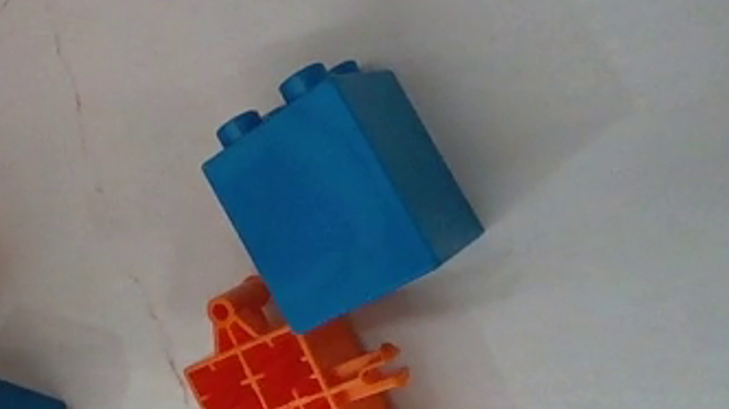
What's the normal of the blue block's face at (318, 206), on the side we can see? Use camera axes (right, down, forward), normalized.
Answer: [-0.34, 0.15, -0.93]
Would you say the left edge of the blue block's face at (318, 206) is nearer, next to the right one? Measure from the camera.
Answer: No
